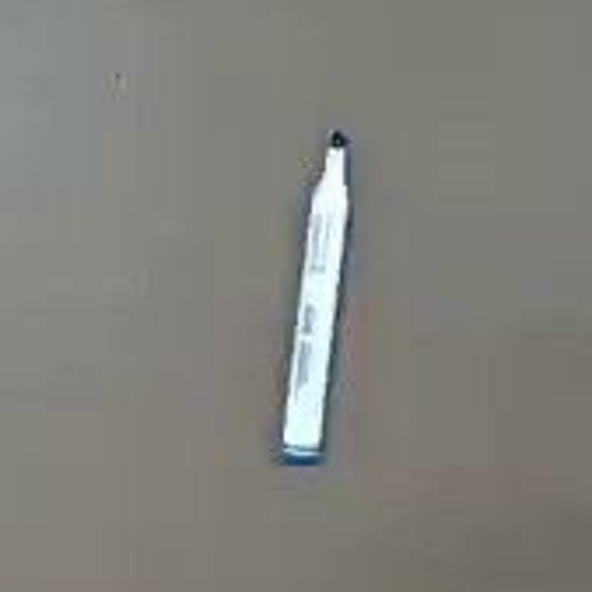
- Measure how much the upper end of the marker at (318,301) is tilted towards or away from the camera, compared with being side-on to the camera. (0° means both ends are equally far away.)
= 0°
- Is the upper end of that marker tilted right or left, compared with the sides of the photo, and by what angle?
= 7° right
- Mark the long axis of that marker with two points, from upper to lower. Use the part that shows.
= (338,134) and (300,464)
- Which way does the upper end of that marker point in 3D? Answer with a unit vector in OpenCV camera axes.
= [0.11, -0.99, 0.01]
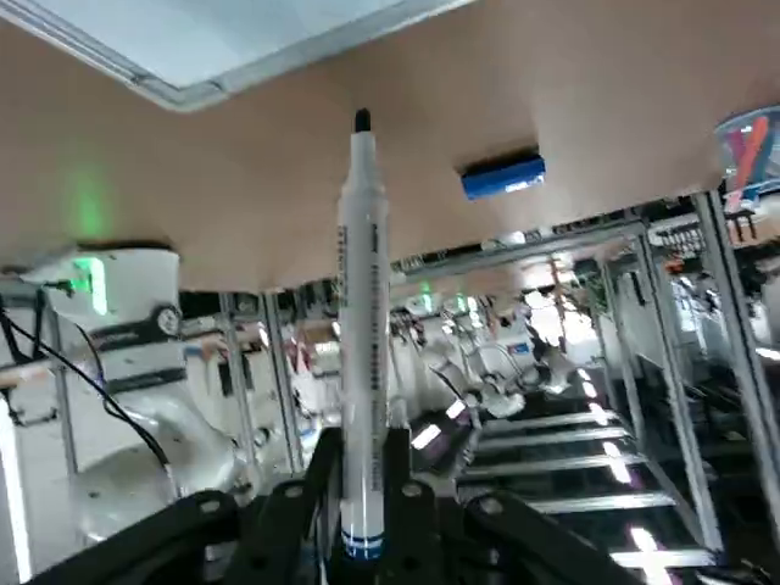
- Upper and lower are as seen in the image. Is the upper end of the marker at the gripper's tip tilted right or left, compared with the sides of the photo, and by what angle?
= 0°
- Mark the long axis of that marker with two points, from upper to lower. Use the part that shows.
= (362,110) and (363,559)
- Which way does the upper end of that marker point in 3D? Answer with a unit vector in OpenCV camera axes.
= [0.00, -1.00, -0.06]
